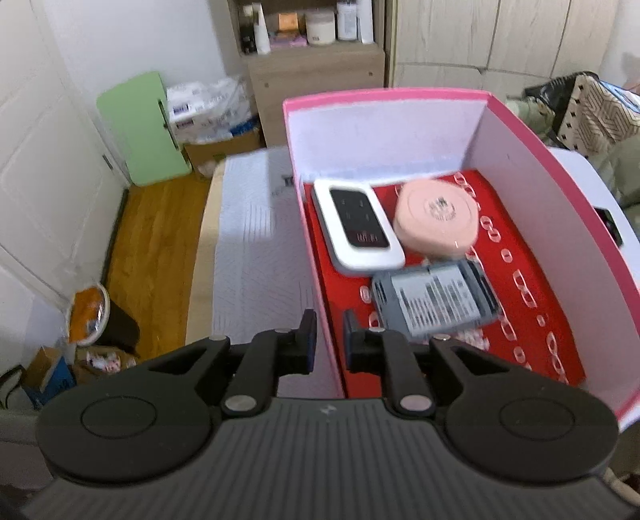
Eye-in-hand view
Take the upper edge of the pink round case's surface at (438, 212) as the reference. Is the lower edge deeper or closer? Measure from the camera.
closer
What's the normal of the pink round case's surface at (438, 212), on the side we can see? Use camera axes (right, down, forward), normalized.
[-0.05, -0.45, -0.89]
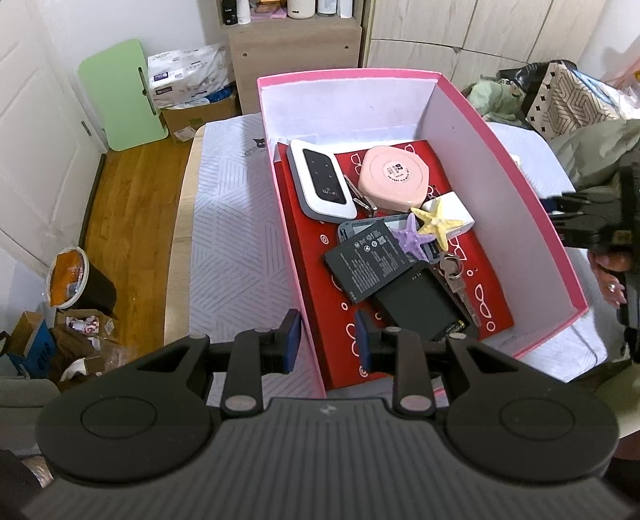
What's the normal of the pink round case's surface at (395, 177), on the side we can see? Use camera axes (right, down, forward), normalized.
[0.02, -0.34, -0.94]
